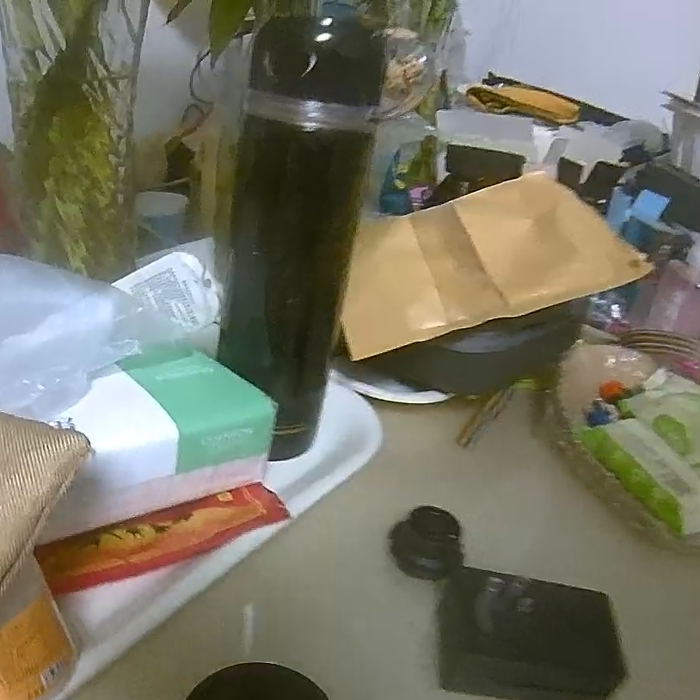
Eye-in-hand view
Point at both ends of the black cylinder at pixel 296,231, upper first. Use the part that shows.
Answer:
319,9 and 273,459
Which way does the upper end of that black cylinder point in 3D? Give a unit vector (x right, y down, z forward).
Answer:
(0.15, -0.88, -0.44)
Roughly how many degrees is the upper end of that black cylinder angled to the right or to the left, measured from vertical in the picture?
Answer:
6° right
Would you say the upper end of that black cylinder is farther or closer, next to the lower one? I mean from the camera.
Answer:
closer
